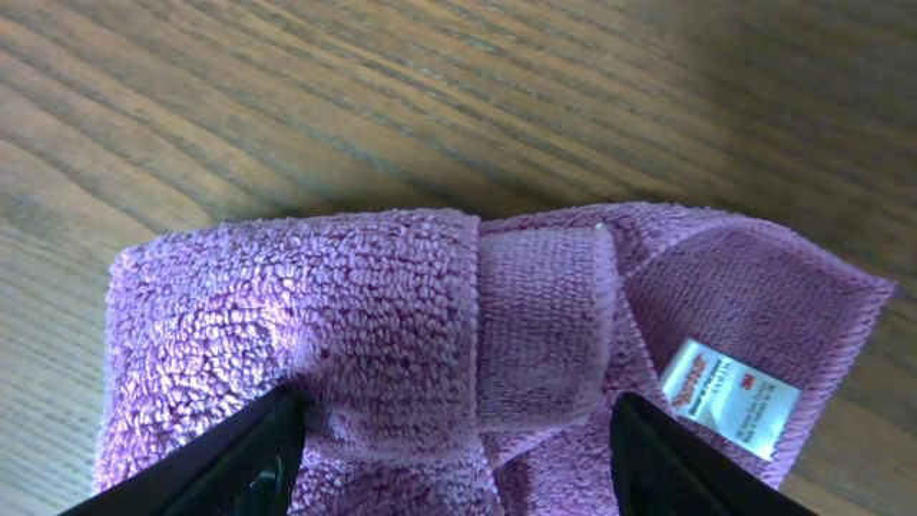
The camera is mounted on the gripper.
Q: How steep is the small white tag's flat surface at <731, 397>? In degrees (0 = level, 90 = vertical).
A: 8 degrees
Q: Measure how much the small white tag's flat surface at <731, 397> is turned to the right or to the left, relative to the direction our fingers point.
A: 12 degrees left
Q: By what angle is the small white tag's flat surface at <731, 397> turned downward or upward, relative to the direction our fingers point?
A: 31 degrees up
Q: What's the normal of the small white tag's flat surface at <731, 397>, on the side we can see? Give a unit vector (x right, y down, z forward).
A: (-0.18, -0.10, -0.98)
